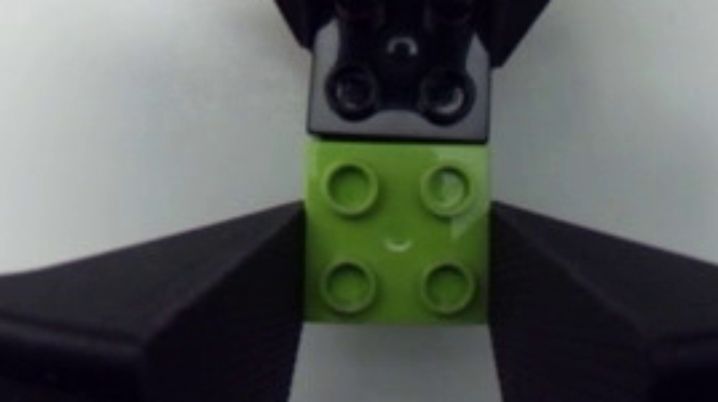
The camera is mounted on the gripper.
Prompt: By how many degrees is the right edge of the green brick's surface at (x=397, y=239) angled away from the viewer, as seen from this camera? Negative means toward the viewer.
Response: 4

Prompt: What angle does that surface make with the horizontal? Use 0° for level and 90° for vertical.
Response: 1°

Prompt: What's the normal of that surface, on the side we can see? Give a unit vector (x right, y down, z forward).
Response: x=0.01, y=-0.01, z=-1.00

